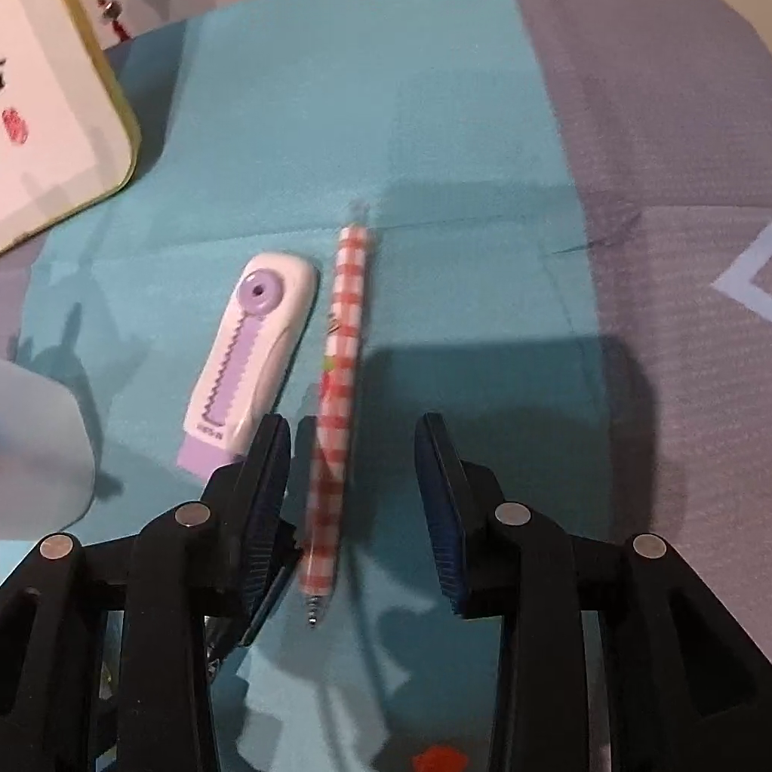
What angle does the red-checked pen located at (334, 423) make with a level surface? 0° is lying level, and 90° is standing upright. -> 1°.
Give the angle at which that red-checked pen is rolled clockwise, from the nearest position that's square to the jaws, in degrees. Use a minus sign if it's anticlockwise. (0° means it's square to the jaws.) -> 6
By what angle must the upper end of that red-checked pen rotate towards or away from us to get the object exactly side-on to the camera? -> Turn it towards us by 6°.
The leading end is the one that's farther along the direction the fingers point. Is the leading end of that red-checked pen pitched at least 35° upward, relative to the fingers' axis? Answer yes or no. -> Yes.
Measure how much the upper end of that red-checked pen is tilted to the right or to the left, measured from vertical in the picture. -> Right by 6°.
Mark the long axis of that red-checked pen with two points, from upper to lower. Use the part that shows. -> (356, 218) and (314, 625)
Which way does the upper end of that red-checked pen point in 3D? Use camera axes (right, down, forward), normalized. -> (0.08, -0.98, 0.18)
